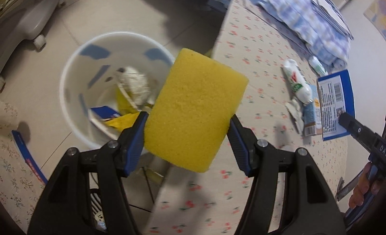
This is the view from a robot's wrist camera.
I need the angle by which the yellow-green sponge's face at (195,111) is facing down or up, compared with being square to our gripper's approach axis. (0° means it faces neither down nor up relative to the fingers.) 27° up
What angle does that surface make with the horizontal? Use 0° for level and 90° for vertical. 21°
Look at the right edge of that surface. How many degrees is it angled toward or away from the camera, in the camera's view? 7° away
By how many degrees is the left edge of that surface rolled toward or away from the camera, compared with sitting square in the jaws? 3° toward
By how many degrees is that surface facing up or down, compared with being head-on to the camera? 2° down
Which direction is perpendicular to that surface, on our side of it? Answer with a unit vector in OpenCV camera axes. (0.10, 0.07, -0.99)
